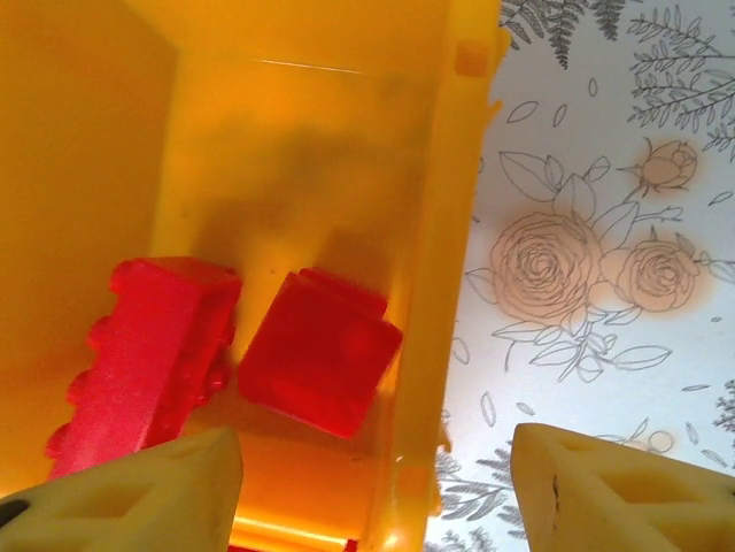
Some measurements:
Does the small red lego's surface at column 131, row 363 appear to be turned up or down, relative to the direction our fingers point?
up
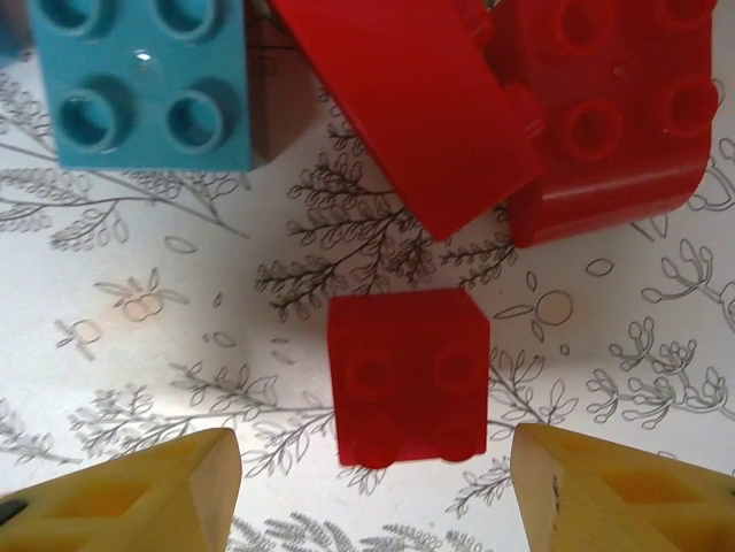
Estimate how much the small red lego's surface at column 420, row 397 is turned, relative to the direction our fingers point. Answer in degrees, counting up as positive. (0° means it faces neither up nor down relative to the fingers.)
8
